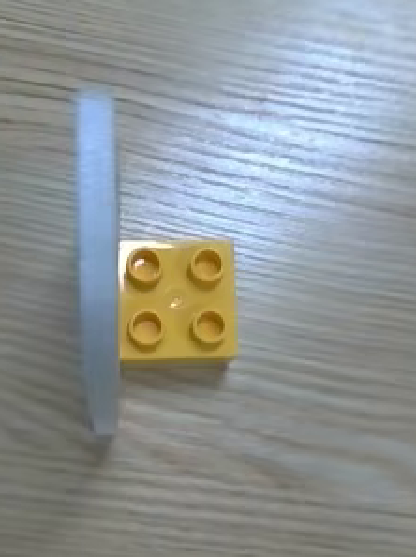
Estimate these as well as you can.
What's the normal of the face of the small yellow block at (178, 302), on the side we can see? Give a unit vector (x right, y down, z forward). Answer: [0.11, -0.07, -0.99]
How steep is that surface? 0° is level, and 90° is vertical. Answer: 10°
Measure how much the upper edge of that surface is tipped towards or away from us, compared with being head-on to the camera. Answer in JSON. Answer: {"direction": "away", "degrees": 2}
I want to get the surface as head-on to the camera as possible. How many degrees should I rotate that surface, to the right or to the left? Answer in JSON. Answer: {"turn": "left", "degrees": 4}
